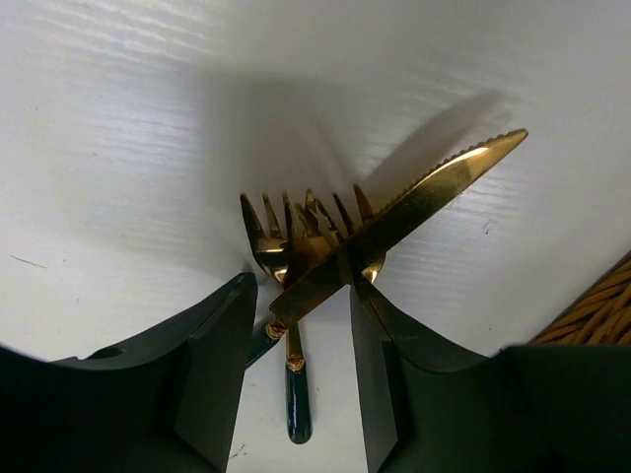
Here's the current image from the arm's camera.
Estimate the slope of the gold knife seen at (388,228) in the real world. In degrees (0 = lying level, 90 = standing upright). 4°
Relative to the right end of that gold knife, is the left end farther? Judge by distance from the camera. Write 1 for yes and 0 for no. 1
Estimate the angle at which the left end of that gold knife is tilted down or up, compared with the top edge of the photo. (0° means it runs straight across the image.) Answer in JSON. {"direction": "down", "degrees": 39}
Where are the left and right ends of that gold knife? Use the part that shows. (271,322) and (519,123)
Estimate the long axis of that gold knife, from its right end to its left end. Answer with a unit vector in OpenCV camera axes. x=-0.69, y=0.61, z=0.39
